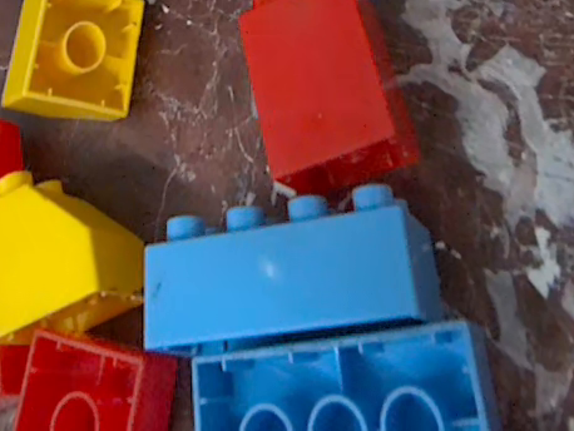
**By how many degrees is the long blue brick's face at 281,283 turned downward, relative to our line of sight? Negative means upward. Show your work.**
Normal (right, down, forward): x=-0.33, y=-0.11, z=-0.94
Result: -4

